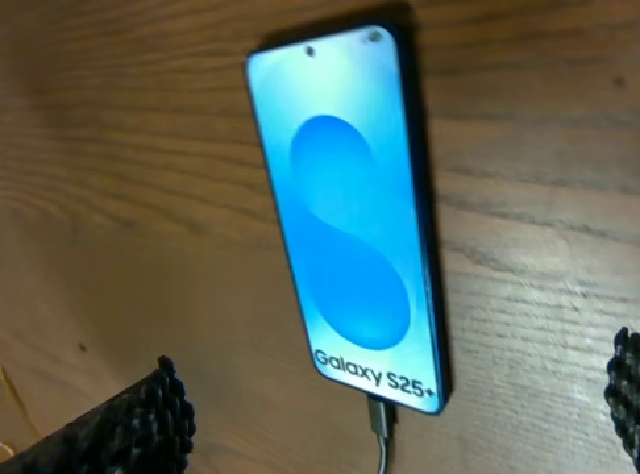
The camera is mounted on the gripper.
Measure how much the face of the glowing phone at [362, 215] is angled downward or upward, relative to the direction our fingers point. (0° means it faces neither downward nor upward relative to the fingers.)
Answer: 1° down
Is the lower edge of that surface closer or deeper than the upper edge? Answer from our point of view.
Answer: deeper
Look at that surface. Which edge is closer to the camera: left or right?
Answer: right
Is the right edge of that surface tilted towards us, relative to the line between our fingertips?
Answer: yes
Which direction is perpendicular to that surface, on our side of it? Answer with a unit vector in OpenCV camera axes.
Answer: [-0.64, 0.36, -0.67]
